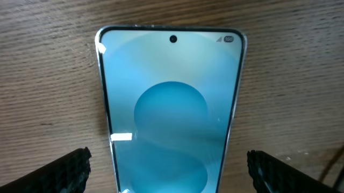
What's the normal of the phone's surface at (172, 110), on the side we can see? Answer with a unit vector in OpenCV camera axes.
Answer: (0.05, 0.38, -0.92)
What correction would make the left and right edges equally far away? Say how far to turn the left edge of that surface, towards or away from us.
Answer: Turn it 4 deg away from us
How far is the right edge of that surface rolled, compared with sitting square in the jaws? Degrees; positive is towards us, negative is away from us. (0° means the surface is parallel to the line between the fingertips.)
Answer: -3
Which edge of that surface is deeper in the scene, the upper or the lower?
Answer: Lower
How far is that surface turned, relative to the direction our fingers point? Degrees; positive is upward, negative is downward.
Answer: 3
